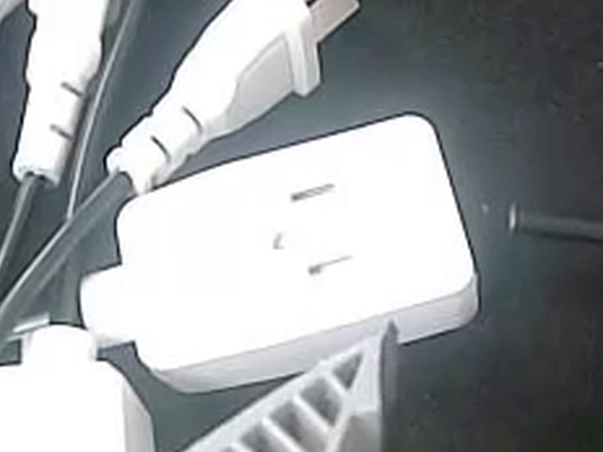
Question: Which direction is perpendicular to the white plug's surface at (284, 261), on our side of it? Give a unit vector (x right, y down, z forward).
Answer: (-0.13, -0.41, -0.90)

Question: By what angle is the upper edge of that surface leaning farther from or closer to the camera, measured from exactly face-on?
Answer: farther from the camera by 23°

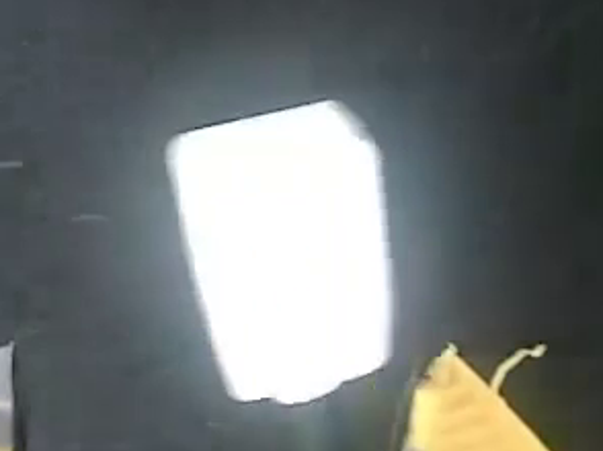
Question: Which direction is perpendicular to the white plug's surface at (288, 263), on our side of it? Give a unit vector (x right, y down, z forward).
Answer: (0.20, 0.47, -0.86)

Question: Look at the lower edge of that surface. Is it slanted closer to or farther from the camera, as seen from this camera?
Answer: farther from the camera

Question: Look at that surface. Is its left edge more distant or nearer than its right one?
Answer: nearer

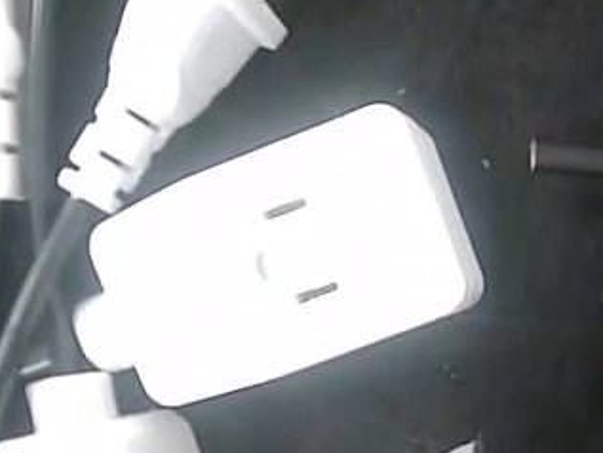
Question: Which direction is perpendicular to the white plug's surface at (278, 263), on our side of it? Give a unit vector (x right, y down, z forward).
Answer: (-0.31, -0.08, -0.95)

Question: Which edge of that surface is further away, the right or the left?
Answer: the left edge

